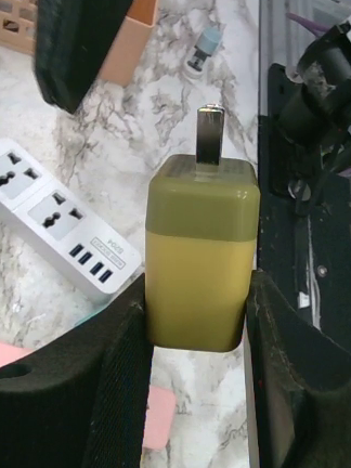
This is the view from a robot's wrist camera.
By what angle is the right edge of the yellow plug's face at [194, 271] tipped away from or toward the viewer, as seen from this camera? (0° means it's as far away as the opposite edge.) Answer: Toward the viewer by 5 deg
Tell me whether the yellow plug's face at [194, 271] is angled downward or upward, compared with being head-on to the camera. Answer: Downward
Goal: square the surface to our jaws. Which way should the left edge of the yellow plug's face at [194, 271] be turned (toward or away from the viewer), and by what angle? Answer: Turn it toward the viewer by 2 deg
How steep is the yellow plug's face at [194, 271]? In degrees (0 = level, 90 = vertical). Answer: 52 deg
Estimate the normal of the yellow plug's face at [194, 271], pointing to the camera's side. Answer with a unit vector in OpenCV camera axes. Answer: [-0.11, 0.36, -0.93]
